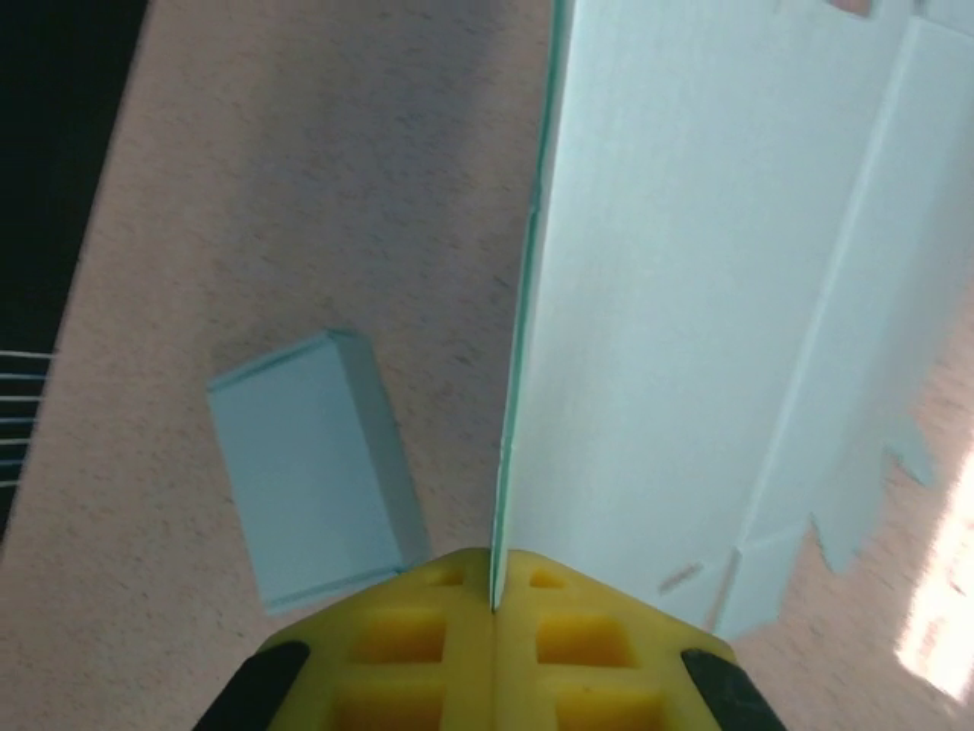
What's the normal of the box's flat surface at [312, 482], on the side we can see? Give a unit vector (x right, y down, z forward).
x=-0.28, y=-0.04, z=-0.96
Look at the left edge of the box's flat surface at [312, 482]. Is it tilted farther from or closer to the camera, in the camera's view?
farther
